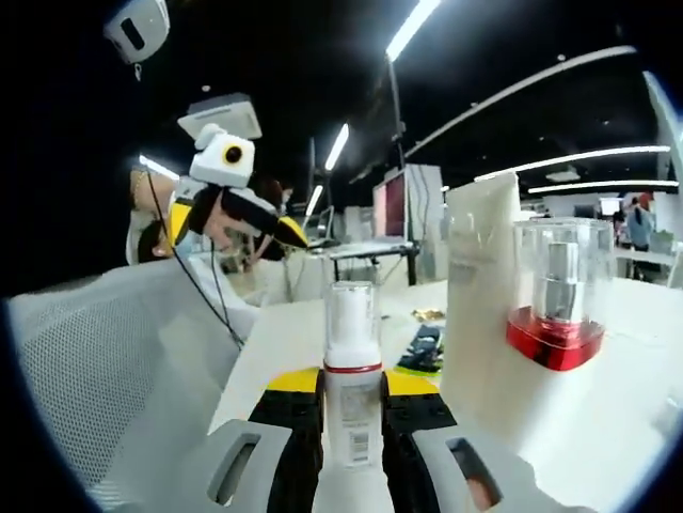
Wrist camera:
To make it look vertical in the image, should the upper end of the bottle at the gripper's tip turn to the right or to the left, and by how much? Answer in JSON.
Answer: {"turn": "right", "degrees": 2}
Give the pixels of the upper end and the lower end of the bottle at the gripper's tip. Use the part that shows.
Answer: <349, 282> and <357, 467>
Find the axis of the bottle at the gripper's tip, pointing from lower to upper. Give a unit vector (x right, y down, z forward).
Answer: [-0.03, -1.00, 0.06]
